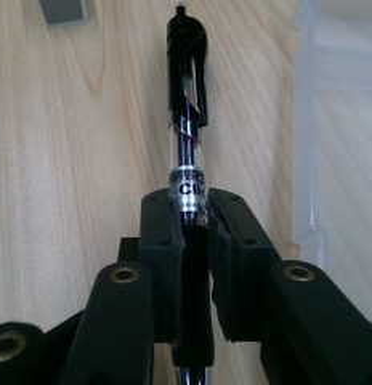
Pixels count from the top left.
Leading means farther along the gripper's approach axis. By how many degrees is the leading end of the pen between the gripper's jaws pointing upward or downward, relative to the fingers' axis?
Up by 54 degrees.
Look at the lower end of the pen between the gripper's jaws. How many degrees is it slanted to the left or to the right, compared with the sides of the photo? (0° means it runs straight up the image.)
Right by 3 degrees.
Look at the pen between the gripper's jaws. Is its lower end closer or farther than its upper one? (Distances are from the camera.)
Closer.
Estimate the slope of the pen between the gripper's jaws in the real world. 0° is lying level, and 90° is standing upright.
4 degrees.
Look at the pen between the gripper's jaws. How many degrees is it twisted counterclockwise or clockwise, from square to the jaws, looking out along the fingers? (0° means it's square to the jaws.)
CCW by 1 degree.
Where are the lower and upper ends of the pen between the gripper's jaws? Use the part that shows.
x=200, y=384 and x=182, y=5
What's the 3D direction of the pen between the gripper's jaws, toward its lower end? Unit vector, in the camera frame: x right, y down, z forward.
[0.04, 0.95, -0.31]
